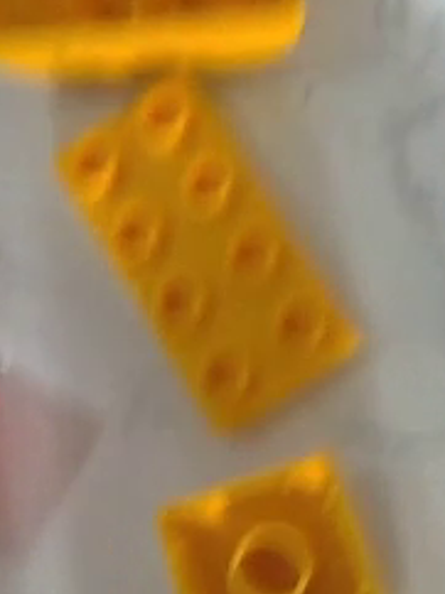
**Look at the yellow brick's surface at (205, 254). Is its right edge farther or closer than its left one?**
Closer

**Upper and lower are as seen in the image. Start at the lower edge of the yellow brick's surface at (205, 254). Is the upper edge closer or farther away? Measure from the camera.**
Farther away

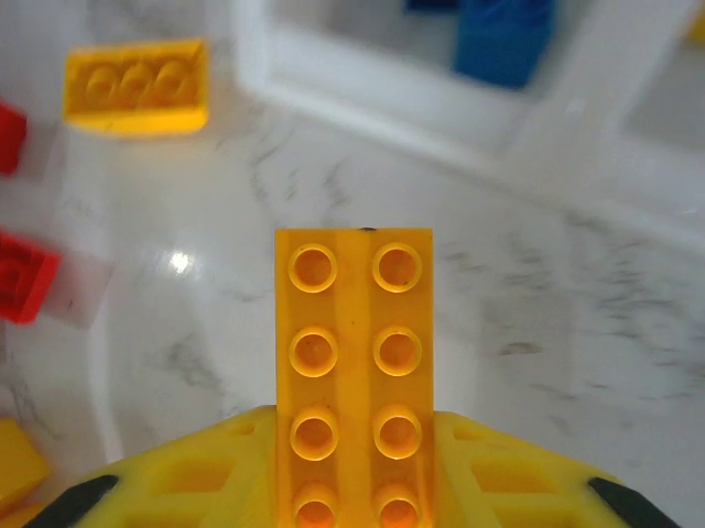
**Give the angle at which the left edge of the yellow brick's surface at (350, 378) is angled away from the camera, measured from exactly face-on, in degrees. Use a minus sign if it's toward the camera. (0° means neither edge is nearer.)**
-1

